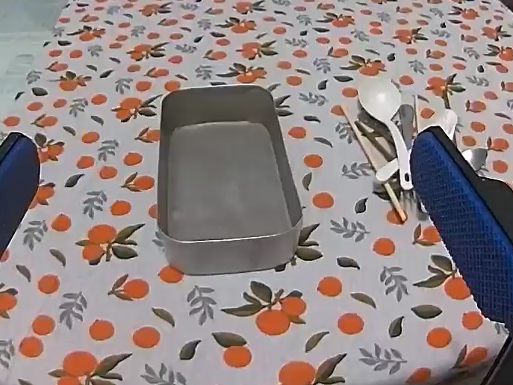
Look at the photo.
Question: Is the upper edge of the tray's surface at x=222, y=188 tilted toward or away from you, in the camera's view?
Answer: Away.

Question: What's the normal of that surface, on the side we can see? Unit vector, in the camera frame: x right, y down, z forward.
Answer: [0.02, -0.64, -0.77]

